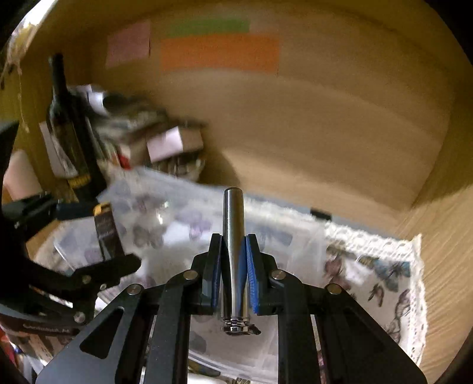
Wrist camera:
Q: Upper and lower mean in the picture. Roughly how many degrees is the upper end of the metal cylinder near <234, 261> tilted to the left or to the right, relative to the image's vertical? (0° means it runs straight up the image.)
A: 0°.
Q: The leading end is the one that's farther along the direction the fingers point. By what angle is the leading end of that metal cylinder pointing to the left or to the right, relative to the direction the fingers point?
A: 0°.
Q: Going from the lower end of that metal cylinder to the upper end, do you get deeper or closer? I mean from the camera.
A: Deeper.
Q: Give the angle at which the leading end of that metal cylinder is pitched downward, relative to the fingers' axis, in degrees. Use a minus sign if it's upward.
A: -35
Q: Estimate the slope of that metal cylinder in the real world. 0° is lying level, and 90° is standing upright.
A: 9°.
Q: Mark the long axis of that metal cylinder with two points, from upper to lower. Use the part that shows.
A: <233, 187> and <234, 334>
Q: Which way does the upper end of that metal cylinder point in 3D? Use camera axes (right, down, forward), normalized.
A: (-0.01, -0.75, 0.66)
